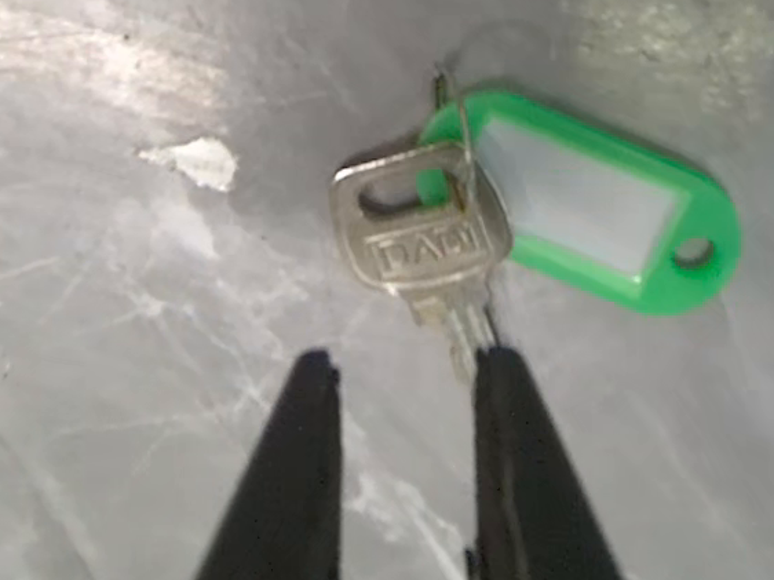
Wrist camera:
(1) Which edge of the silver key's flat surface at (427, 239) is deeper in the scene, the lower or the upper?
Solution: lower
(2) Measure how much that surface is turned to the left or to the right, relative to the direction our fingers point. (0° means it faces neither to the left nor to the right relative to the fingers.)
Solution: 1° left
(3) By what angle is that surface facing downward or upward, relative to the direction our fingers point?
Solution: 15° up
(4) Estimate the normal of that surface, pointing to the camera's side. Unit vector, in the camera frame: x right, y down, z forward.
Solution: x=-0.03, y=0.57, z=-0.82
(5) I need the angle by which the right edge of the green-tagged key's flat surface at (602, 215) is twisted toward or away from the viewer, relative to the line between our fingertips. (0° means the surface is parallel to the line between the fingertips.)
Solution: 2° toward
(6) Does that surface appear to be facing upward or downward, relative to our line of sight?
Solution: down
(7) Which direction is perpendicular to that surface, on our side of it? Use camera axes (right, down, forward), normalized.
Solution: x=-0.04, y=0.58, z=-0.82
